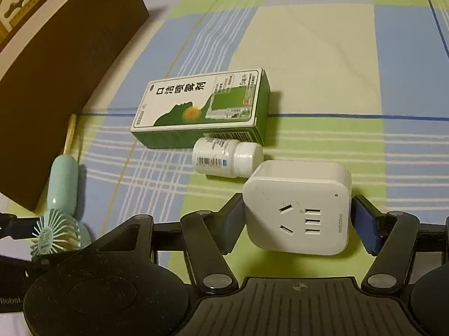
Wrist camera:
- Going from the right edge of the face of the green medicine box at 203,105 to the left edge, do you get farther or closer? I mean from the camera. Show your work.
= Normal (right, down, forward): x=-0.35, y=-0.40, z=-0.84
Result: farther
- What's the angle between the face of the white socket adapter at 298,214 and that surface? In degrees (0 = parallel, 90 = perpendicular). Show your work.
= Normal (right, down, forward): x=-0.38, y=0.39, z=-0.84
Other normal: x=-0.35, y=-0.40, z=-0.84
Result: 47 degrees
